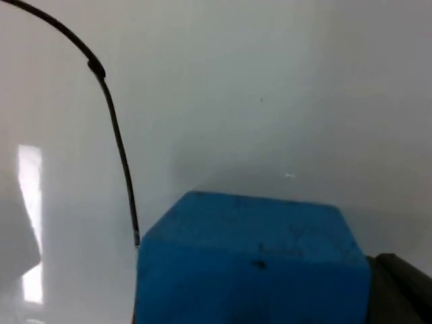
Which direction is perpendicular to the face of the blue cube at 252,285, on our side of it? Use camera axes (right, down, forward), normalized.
(-0.16, 0.05, -0.99)
